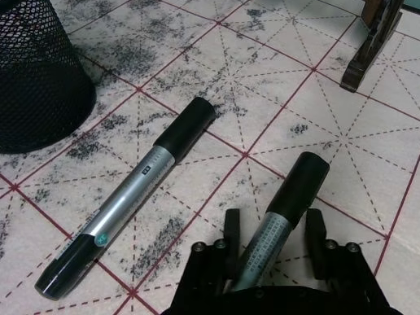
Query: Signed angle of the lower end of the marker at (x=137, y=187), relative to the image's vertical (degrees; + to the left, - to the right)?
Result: 40
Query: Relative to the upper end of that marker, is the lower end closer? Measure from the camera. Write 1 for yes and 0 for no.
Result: 1
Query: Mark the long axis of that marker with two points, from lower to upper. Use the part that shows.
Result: (x=45, y=296) and (x=208, y=102)
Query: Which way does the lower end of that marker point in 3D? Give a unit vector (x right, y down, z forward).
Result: x=-0.54, y=0.74, z=-0.39
